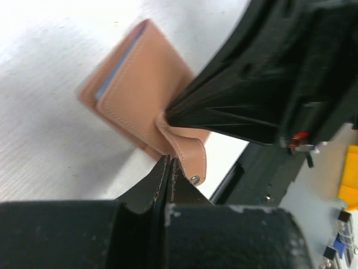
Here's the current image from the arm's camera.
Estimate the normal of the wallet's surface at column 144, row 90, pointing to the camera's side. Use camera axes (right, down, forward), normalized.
[0.68, 0.10, -0.73]

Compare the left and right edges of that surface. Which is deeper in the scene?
Right

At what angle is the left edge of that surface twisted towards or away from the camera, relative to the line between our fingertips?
Towards by 43°

